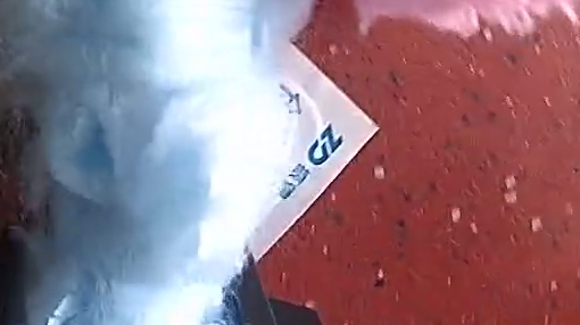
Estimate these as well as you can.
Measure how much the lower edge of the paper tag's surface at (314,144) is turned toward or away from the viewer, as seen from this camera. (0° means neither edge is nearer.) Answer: 9° away from the viewer.
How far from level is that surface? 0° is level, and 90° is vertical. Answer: 2°.
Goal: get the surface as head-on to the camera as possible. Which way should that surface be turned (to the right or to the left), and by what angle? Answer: Turn it 20° to the left.
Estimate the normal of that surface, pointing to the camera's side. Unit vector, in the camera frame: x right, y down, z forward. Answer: [0.30, 0.17, -0.94]
